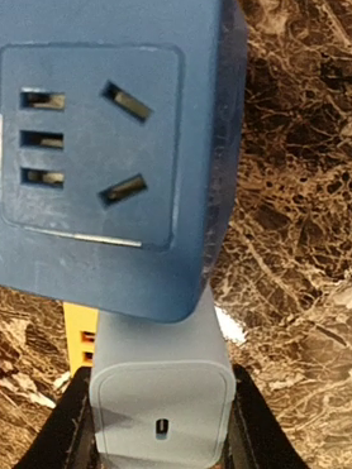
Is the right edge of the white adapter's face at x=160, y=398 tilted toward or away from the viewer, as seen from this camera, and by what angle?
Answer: Away by 1°
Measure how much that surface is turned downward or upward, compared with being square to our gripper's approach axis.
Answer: Up by 8°
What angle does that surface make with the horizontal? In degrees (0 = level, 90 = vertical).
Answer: 13°
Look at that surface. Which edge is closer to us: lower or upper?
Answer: Upper
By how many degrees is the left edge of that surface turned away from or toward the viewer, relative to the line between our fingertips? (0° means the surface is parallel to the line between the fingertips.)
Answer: Toward by 1°
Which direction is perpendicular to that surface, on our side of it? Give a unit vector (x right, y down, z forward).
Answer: x=0.04, y=0.45, z=-0.89
